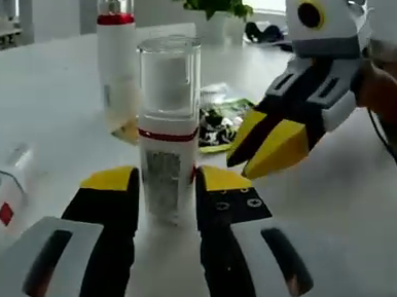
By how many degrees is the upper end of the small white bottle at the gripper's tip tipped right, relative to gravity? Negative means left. 0
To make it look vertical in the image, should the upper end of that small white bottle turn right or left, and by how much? turn it 1 deg left
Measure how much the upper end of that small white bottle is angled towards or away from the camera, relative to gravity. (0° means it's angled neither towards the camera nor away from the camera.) 5 deg away from the camera
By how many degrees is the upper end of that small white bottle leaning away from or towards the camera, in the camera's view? 34 deg towards the camera
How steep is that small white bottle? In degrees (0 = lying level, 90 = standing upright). 85 deg
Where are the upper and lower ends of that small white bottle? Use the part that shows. [170, 36] and [166, 223]
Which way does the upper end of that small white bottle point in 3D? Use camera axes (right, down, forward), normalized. x=0.07, y=-0.85, z=-0.53
